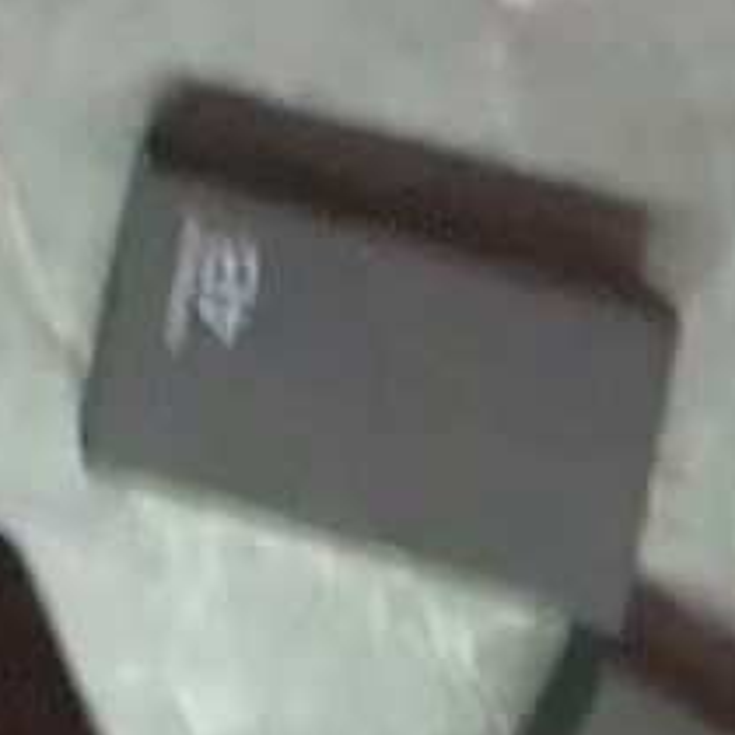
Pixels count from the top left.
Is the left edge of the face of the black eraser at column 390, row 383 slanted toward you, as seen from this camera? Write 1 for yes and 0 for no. 1
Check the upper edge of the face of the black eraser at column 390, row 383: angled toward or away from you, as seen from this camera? Toward me.
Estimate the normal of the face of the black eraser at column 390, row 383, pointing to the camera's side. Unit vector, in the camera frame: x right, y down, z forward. x=0.18, y=0.29, z=-0.94
